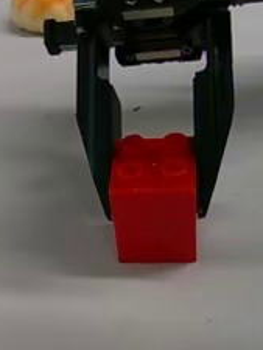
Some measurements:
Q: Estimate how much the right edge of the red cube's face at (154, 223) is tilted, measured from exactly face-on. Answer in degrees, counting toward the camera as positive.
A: 1
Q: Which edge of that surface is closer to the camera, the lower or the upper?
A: Upper
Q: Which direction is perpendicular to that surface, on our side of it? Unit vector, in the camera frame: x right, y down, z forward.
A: [-0.04, 0.52, -0.85]
